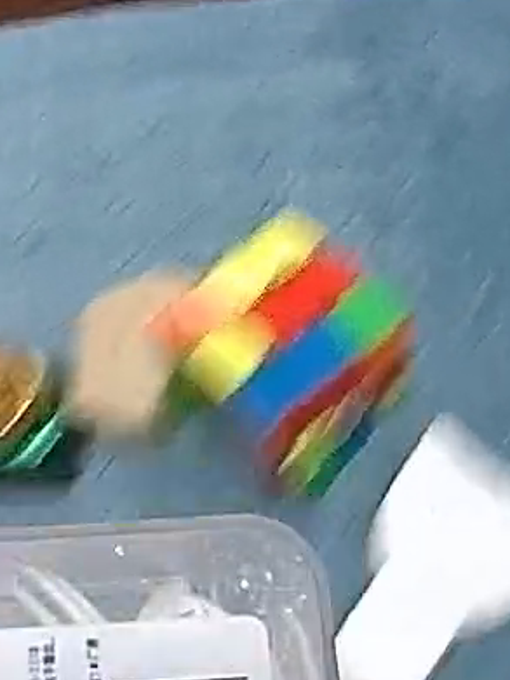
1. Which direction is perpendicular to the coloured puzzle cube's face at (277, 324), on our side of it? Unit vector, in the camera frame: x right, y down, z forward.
[-0.13, -0.53, -0.84]
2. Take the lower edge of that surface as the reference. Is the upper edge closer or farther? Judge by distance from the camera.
farther
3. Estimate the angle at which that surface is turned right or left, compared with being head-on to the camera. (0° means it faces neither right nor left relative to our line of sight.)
8 degrees left
